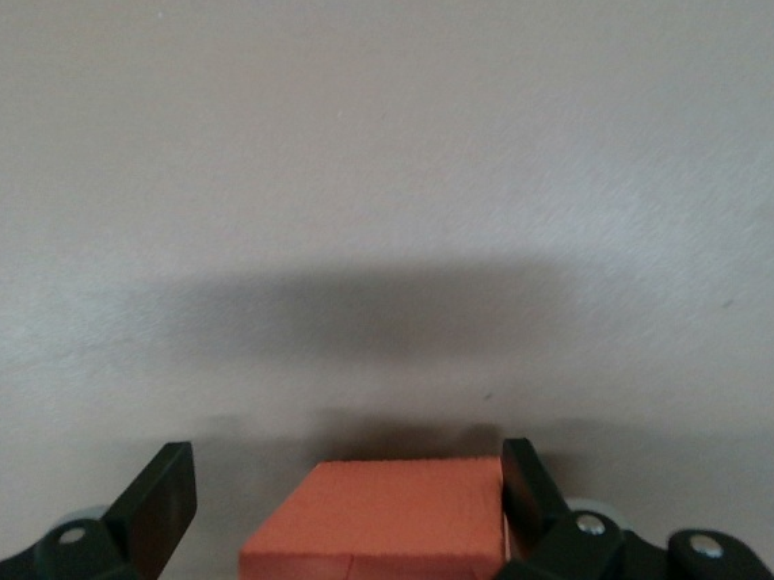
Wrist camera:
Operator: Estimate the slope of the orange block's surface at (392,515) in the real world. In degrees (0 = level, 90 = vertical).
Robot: 85°
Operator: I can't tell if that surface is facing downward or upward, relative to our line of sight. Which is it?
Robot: Up
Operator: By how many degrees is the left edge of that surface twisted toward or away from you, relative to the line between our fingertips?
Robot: 5° away
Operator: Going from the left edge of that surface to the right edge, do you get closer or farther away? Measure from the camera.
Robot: Closer
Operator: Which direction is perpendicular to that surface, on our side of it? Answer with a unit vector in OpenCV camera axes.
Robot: (-0.09, -0.99, -0.08)
